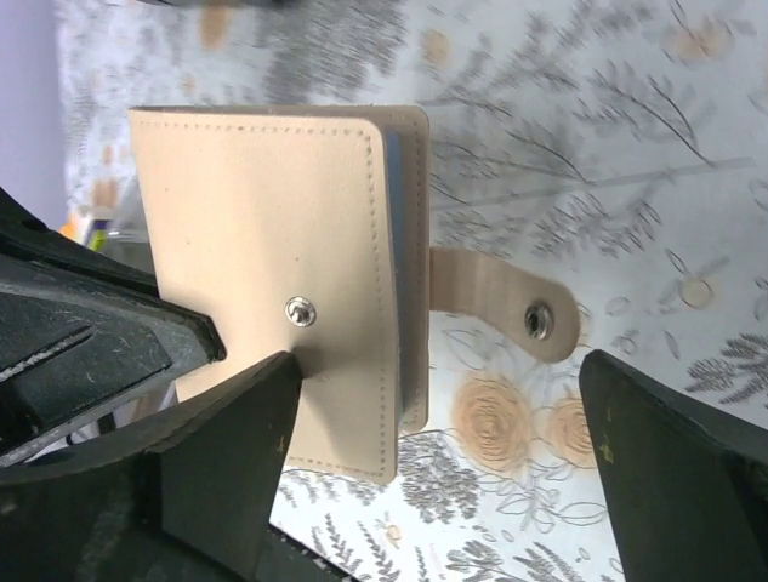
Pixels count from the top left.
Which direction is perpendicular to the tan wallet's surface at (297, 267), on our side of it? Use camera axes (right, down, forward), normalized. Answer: (-0.34, 0.35, -0.87)
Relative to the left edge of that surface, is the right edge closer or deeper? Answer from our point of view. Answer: closer
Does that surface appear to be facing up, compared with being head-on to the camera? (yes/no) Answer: no
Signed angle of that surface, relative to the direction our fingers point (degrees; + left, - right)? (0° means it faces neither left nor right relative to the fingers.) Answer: 15
